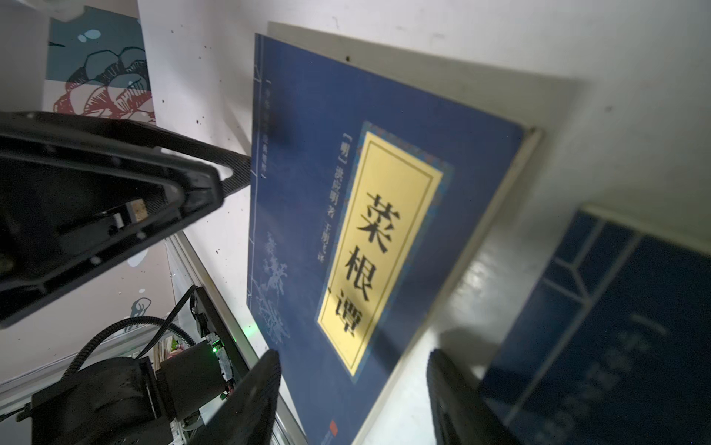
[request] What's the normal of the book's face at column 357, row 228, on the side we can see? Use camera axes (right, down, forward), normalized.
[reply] (-0.72, 0.19, -0.67)
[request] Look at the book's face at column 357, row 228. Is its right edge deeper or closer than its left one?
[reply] Closer
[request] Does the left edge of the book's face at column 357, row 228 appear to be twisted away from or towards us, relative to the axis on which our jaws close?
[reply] Away
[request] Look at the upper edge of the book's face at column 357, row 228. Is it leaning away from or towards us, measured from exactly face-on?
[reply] Towards
